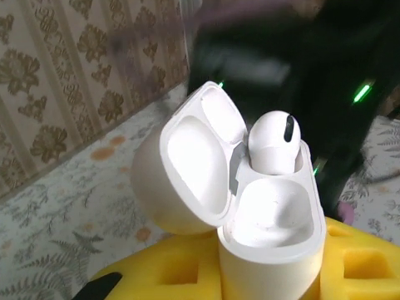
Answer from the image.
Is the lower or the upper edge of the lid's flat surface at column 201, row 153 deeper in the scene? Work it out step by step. Normal (right, down, forward): [0.77, -0.46, -0.44]
Result: Upper
